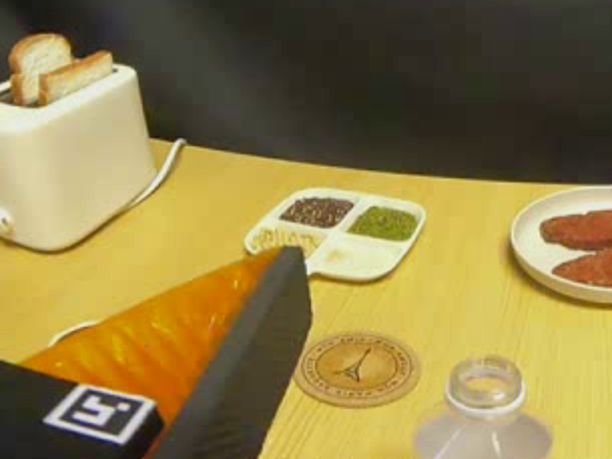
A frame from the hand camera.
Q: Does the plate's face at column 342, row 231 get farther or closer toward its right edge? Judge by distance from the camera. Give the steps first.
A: Normal (right, down, forward): (-0.15, -0.84, -0.53)
Result: Closer
